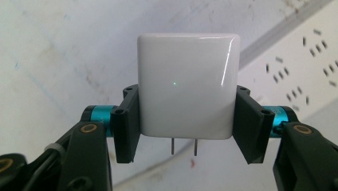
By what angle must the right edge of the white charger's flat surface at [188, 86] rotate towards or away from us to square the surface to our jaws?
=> Turn it away from us by 5 deg.
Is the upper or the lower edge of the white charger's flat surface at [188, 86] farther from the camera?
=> The lower edge.
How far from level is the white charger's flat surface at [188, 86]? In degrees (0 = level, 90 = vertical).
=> 3 deg.
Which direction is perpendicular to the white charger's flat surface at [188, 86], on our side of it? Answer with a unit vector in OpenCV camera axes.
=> x=-0.08, y=0.23, z=-0.97
